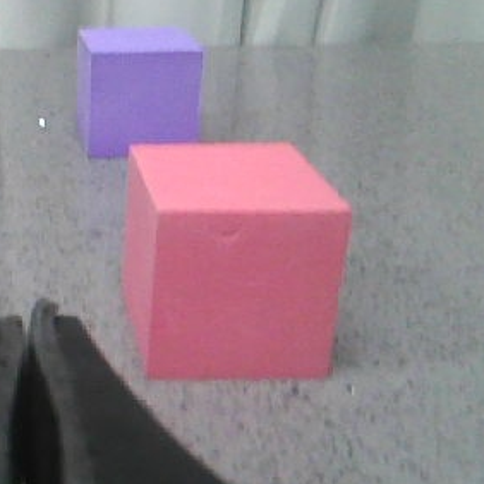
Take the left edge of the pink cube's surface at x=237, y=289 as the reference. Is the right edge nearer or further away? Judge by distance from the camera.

further away

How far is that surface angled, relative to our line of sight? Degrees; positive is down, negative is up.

29

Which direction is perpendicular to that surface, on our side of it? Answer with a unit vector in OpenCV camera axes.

(0.22, 0.43, -0.87)

